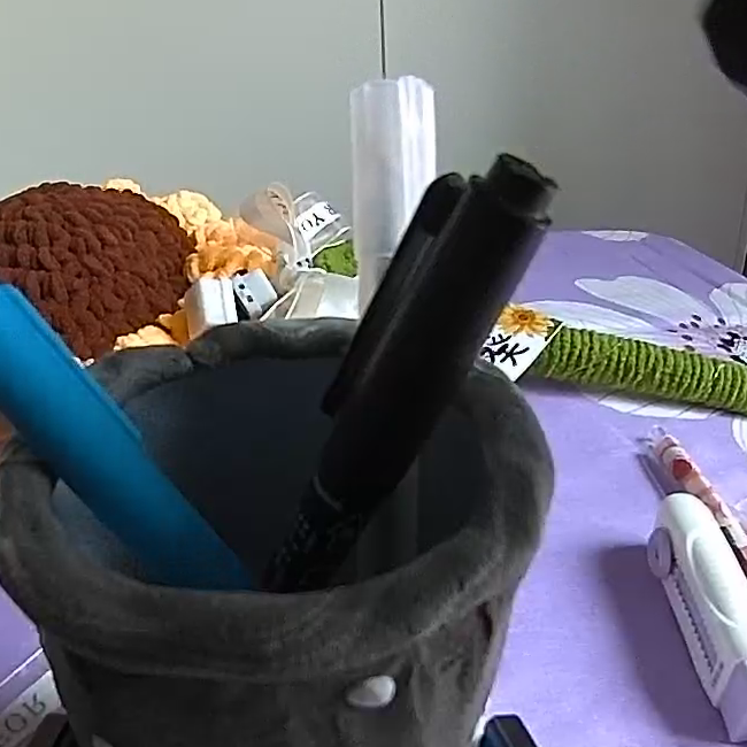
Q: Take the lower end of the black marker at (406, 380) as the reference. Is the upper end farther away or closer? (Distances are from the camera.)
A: closer
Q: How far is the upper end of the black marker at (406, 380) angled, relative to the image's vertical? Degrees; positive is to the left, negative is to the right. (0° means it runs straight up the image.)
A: -28
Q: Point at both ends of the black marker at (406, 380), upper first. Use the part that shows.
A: (522, 159) and (288, 602)
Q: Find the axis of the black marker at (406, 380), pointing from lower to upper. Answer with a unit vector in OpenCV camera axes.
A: (0.38, -0.78, -0.49)
